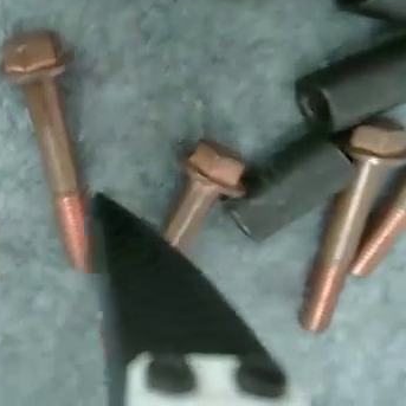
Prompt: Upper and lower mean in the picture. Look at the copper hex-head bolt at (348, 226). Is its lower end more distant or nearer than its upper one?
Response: More distant

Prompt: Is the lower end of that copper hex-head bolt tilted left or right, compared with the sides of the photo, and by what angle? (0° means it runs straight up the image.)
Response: 21° left

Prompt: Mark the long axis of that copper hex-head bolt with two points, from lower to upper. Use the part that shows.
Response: (307, 329) and (389, 120)

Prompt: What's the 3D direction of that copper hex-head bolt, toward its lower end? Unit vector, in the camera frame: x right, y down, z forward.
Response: x=-0.23, y=0.85, z=0.48

